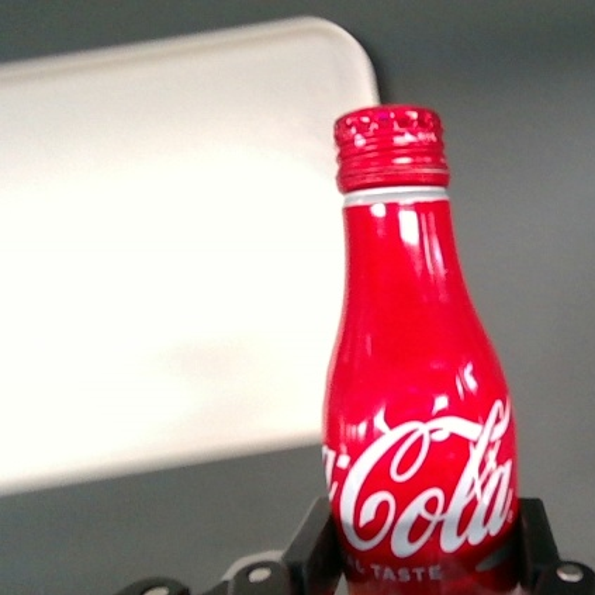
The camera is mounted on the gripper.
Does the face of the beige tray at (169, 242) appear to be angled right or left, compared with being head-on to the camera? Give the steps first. Normal (right, down, forward): (-0.23, 0.16, -0.96)
Result: Left
